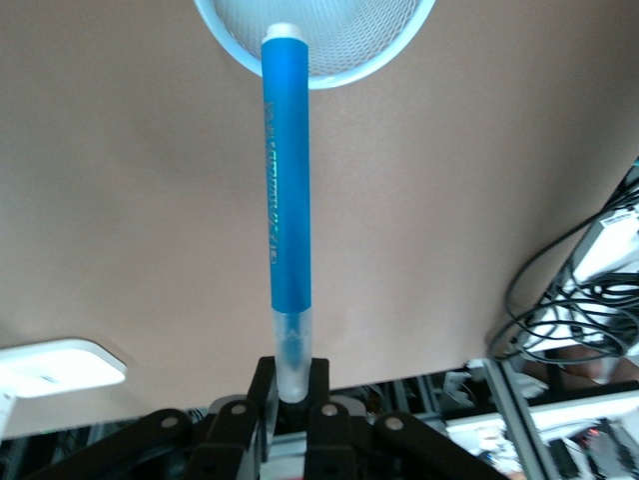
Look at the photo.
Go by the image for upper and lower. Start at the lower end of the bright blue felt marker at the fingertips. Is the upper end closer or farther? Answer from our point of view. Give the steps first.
Ends: upper (x=284, y=23); lower (x=293, y=402)
Axis, lower to upper (right, down, forward): [0.00, -0.96, -0.28]
Result: closer
